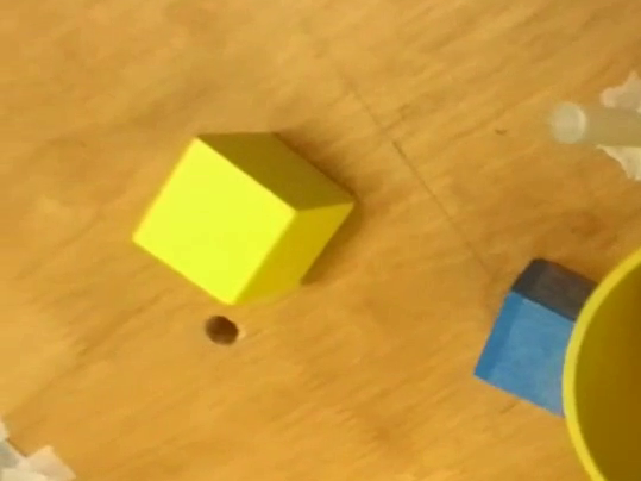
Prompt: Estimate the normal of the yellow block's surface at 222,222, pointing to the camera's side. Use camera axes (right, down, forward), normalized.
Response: x=-0.40, y=0.27, z=-0.88

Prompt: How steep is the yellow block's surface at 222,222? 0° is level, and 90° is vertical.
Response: 1 deg

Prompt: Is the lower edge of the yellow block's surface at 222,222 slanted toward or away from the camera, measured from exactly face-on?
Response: away

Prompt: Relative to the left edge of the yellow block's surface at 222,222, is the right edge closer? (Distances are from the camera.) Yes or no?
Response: yes

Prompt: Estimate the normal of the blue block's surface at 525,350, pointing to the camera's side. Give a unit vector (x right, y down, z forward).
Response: x=-0.42, y=0.27, z=-0.86

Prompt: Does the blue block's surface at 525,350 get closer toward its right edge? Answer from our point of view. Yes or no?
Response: yes

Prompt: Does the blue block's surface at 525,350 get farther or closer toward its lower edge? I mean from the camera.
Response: farther

